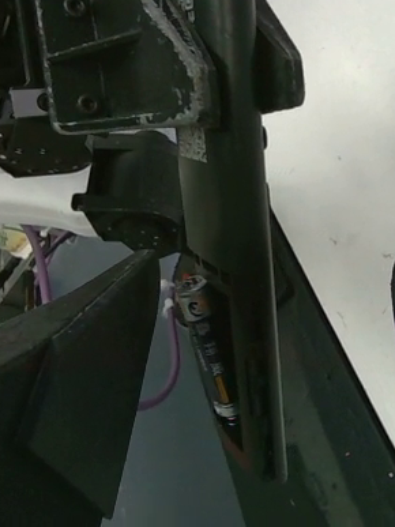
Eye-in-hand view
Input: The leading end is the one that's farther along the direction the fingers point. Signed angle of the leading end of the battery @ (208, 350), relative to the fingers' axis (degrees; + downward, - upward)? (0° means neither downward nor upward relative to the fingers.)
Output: -53
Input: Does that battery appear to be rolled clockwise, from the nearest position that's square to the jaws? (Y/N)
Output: N
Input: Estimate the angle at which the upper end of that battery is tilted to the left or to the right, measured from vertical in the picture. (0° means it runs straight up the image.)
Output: Left by 16 degrees
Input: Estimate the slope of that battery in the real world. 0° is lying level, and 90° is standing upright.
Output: 38 degrees
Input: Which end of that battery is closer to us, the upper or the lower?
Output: Upper
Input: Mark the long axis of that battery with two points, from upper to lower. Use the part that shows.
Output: (187, 276) and (231, 428)
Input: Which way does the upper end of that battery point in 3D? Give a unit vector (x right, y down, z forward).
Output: [-0.27, -0.92, -0.29]
